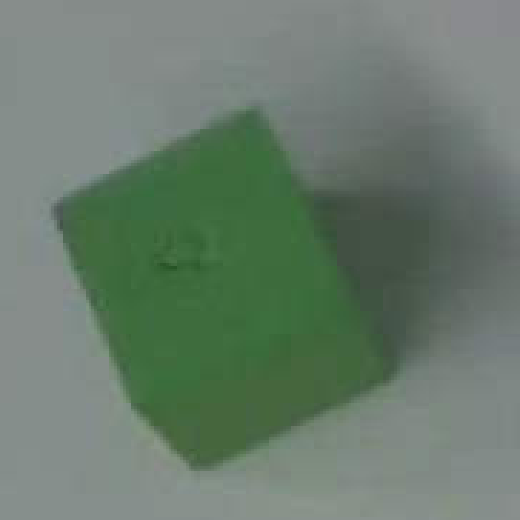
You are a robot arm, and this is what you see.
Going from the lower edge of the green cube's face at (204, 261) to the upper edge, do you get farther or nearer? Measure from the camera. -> farther
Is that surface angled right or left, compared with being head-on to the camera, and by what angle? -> 14° left
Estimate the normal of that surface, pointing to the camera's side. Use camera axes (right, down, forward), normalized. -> [-0.20, -0.31, -0.93]
